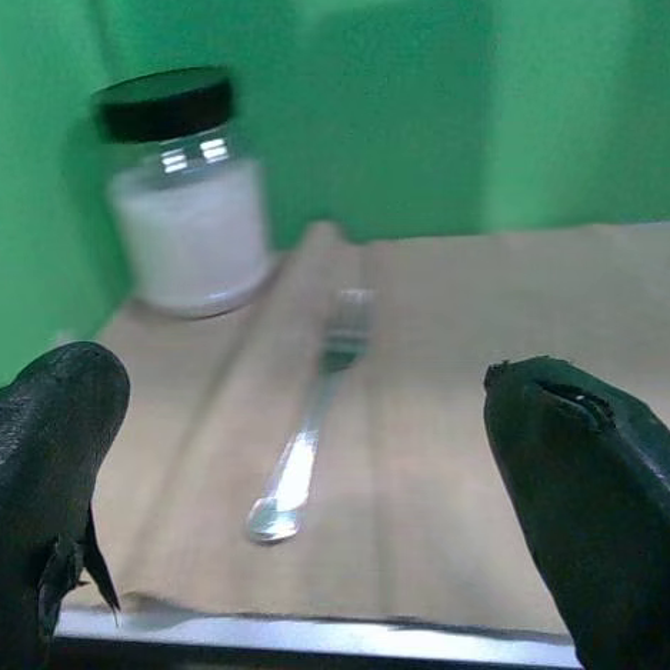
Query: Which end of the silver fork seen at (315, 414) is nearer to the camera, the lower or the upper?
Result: the lower end
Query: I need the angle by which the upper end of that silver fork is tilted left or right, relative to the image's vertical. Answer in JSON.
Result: {"direction": "right", "degrees": 20}
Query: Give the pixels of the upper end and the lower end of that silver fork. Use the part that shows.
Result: (362, 288) and (265, 546)
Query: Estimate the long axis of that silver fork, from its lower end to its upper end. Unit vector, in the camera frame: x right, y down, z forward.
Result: (0.23, -0.60, 0.77)
